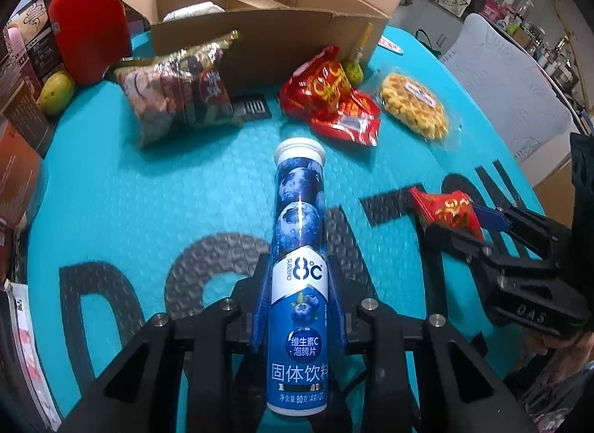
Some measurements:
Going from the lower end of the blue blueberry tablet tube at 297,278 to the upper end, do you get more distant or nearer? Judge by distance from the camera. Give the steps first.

Ends: upper 300,138; lower 294,416
Axis, lower to upper (right, down, forward): [0.02, -0.90, 0.44]
Result: More distant.

